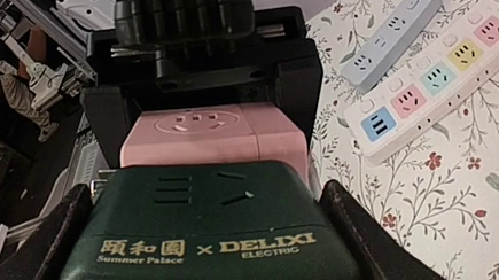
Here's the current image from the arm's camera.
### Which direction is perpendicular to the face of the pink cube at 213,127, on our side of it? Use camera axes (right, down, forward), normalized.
(-0.02, -0.92, -0.39)

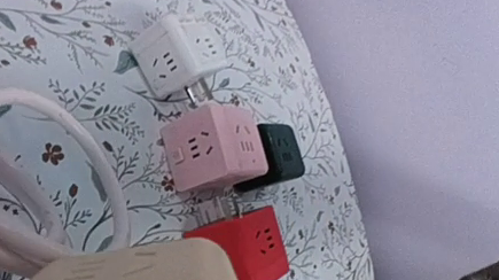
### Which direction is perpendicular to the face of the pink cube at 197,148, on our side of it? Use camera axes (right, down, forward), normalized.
(-0.51, -0.02, -0.86)

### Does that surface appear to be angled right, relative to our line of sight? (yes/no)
no

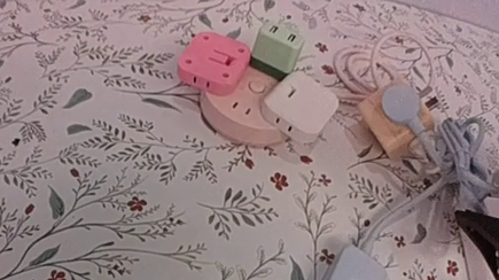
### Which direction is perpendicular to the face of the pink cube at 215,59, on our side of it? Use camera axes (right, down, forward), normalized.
(0.21, -0.55, -0.81)

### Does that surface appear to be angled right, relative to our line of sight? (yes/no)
yes

